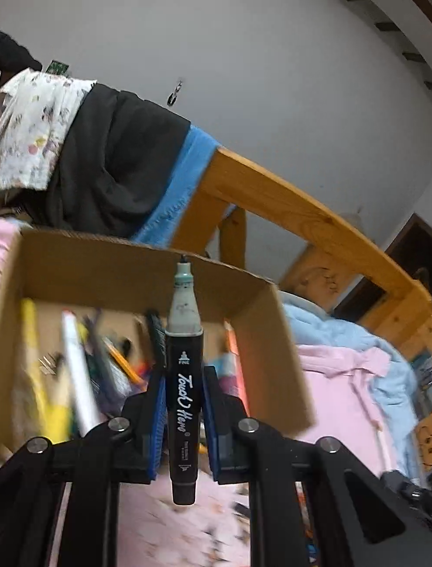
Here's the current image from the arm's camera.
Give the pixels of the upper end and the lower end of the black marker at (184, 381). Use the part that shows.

(184, 255) and (183, 504)

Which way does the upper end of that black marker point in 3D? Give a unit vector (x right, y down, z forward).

x=0.02, y=-1.00, z=-0.08

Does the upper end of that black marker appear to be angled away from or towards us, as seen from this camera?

towards

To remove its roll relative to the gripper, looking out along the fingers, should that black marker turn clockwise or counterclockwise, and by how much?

0°

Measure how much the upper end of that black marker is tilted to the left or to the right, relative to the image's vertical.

0°

